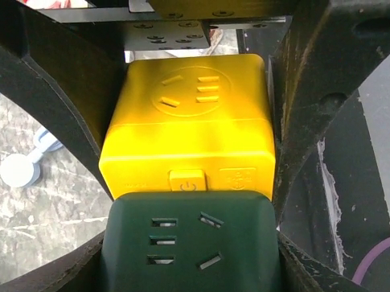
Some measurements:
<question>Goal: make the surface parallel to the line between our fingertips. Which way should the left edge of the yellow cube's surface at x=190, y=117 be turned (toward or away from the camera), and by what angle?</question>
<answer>turn it toward the camera by 3 degrees</answer>
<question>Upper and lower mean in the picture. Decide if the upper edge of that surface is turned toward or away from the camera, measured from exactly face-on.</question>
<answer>away</answer>
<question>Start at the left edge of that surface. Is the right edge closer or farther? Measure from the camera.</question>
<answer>closer</answer>
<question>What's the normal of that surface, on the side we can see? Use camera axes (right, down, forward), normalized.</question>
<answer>[-0.09, -0.65, -0.75]</answer>
